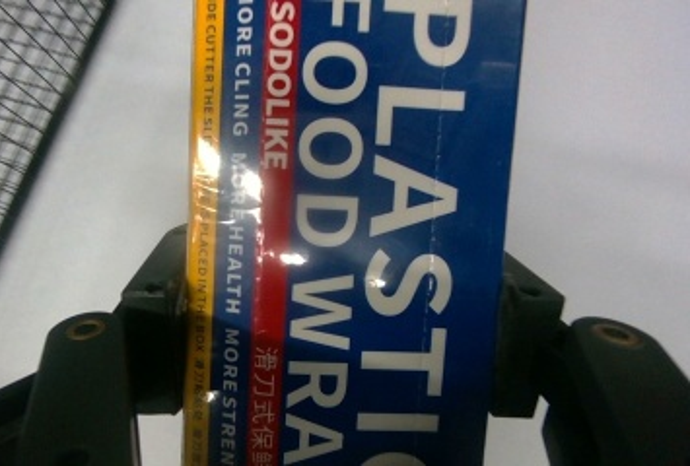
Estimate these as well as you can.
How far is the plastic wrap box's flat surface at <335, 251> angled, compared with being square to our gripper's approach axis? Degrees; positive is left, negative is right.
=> 3
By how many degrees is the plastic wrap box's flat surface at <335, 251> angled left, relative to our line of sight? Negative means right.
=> -5
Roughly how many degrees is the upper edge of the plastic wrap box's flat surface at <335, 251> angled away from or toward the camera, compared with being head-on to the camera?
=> toward by 5°
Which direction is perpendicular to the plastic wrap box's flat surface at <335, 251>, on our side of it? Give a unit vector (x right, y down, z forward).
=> [0.11, 0.05, -0.99]
